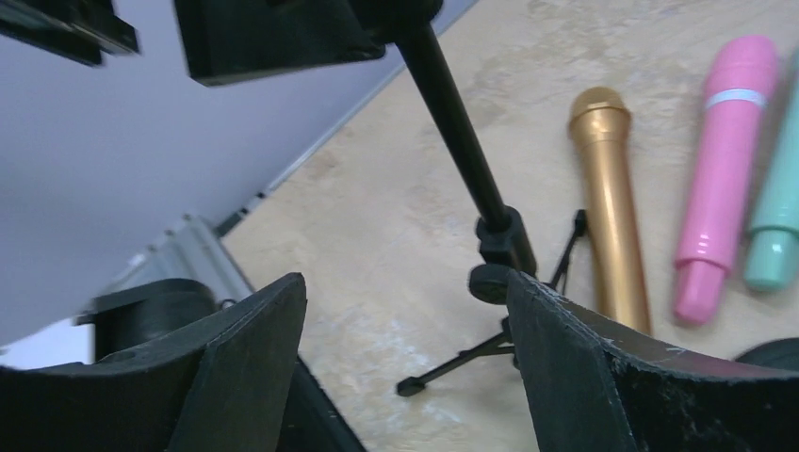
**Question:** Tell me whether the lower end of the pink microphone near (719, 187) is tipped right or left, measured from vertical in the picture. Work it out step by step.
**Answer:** Ends: lower (692, 323); upper (751, 35)
Result: left

